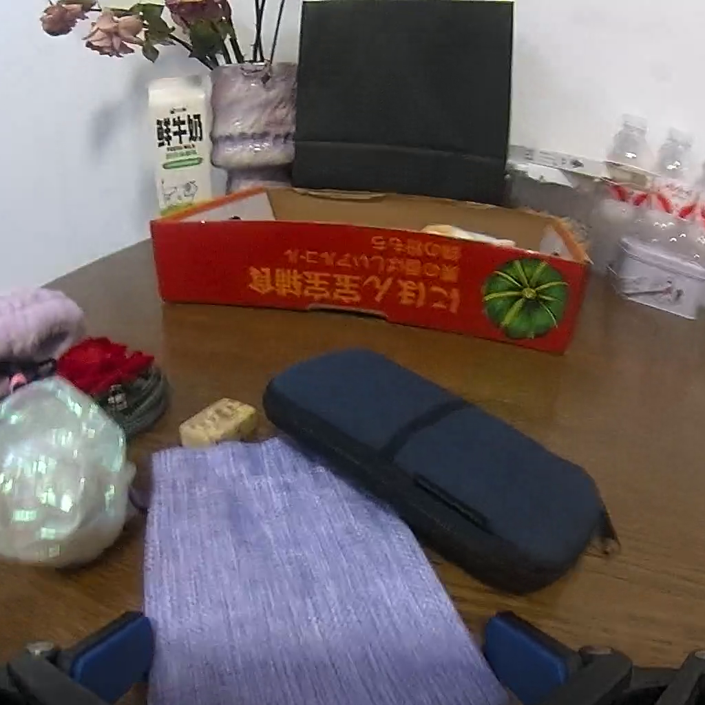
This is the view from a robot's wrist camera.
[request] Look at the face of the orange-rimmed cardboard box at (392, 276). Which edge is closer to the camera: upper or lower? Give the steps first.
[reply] Normal (right, down, forward): x=-0.26, y=0.44, z=-0.86
Result: upper
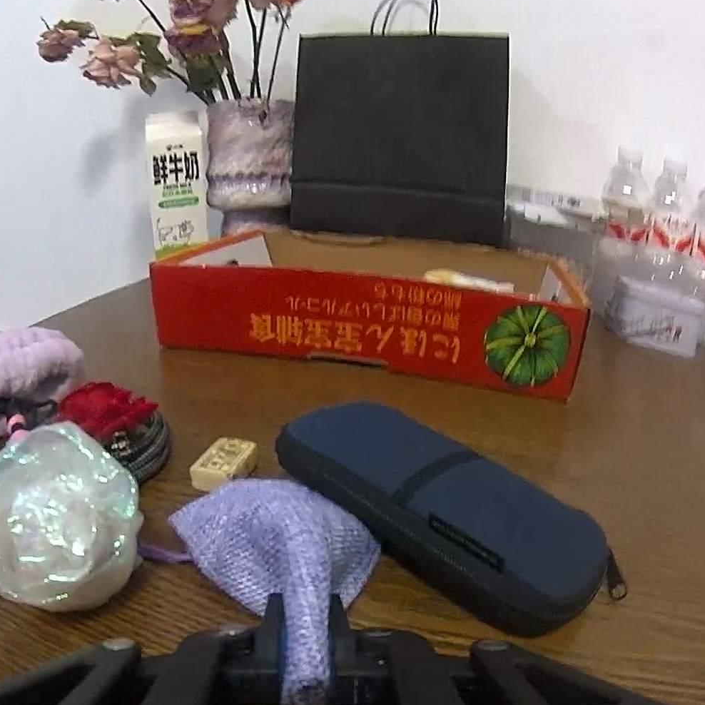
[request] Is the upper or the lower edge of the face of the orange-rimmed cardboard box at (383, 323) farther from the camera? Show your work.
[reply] Normal (right, down, forward): x=-0.24, y=0.35, z=-0.90
Result: lower
